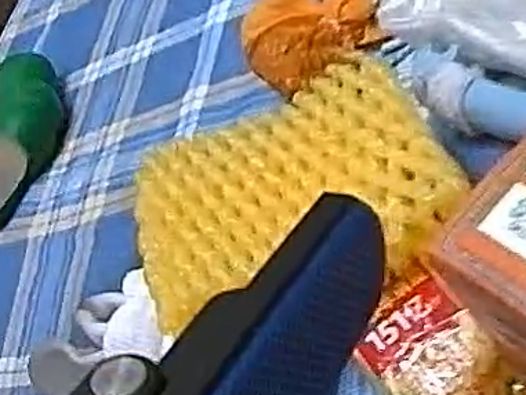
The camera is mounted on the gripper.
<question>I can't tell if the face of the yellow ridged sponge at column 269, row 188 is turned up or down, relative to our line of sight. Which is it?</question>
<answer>up</answer>
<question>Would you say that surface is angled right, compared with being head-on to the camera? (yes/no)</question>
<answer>no</answer>
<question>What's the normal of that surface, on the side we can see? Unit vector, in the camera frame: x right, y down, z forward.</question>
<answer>(-0.39, -0.61, -0.69)</answer>
